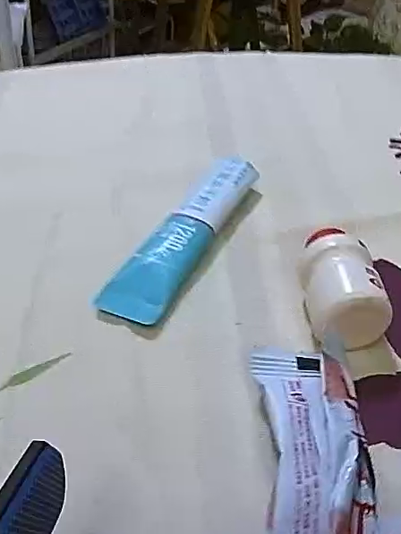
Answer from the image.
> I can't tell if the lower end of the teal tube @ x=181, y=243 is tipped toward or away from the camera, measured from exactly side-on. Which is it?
Toward
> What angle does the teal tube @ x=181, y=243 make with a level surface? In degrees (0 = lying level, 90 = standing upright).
3 degrees
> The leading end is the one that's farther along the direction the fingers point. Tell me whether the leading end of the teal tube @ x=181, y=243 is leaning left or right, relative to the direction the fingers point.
Right
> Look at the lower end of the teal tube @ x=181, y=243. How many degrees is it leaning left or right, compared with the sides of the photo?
39 degrees left
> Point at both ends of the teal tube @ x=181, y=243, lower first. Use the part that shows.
x=115, y=327 and x=248, y=161
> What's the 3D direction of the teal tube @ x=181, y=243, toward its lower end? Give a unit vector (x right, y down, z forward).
x=-0.48, y=0.65, z=-0.60
